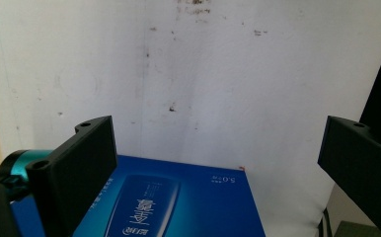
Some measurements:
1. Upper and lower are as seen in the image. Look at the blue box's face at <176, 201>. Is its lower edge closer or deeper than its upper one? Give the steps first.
Normal (right, down, forward): (0.13, -0.94, -0.32)
Result: closer
